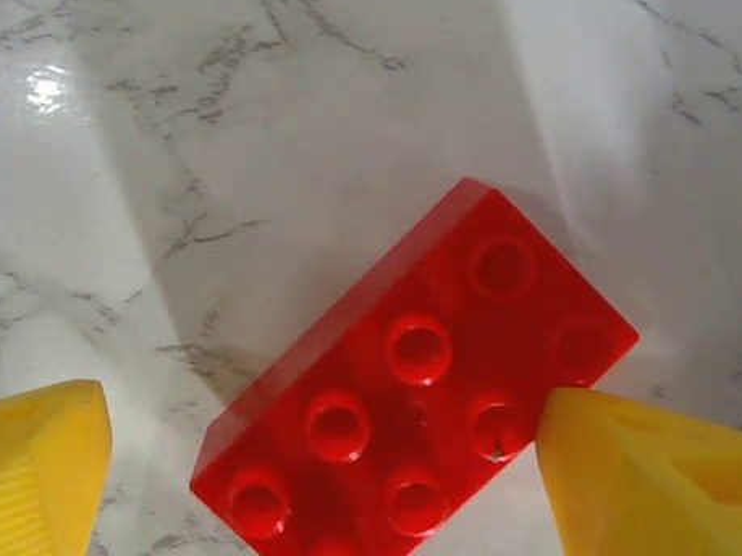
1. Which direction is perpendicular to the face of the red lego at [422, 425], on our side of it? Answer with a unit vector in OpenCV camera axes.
x=0.01, y=0.19, z=-0.98
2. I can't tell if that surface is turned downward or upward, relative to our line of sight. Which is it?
downward
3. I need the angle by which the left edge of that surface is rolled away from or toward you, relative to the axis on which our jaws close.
away from me by 3°
